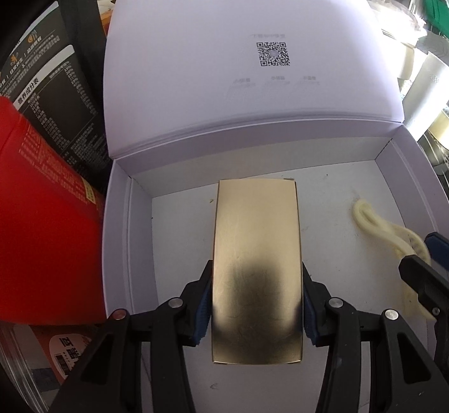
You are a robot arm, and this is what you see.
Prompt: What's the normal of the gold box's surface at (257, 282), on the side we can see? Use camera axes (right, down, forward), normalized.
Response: (-0.13, -0.40, -0.91)

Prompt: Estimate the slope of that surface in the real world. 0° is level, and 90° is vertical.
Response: 1 deg

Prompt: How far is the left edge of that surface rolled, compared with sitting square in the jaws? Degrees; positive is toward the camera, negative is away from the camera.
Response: -1

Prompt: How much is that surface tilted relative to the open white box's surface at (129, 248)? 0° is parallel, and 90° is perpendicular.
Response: 88 deg

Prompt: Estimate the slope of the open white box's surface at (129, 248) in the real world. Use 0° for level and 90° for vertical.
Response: 88 deg

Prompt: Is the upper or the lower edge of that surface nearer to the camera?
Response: The lower edge

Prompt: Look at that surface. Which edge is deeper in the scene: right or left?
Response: The right edge

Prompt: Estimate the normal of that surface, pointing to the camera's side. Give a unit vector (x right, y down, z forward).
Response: (0.98, -0.20, -0.10)

